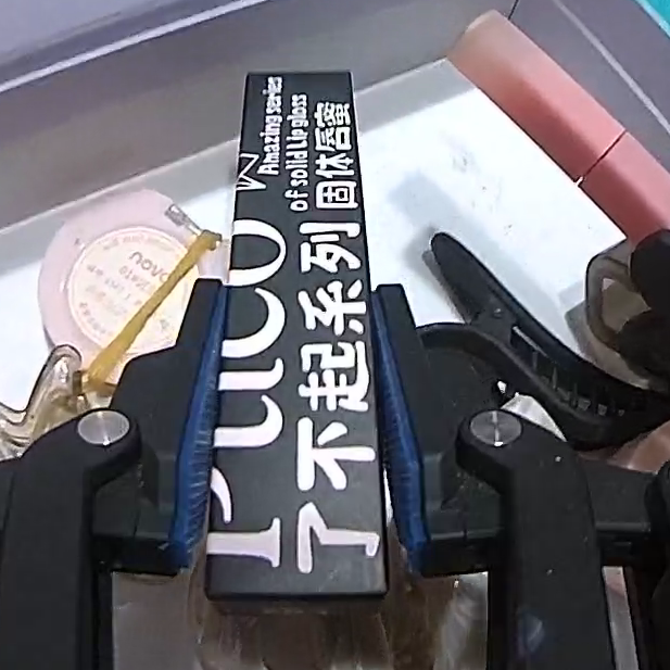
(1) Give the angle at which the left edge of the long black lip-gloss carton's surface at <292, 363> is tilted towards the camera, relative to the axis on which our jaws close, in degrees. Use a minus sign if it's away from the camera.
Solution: -2
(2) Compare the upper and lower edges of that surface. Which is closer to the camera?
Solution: Lower
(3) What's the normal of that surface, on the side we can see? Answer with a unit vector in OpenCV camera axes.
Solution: [0.04, -0.43, -0.90]
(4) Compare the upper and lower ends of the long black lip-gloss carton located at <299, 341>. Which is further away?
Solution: Upper
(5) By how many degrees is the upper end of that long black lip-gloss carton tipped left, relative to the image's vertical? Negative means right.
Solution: 1
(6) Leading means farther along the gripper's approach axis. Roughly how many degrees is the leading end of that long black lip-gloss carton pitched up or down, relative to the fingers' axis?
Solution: Up by 31 degrees
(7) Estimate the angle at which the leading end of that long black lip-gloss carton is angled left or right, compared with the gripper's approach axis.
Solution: 0 degrees
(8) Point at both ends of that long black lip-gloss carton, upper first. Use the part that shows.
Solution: <294, 72> and <304, 607>
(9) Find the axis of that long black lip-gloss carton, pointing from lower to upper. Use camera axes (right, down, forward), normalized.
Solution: [-0.05, -0.90, 0.43]
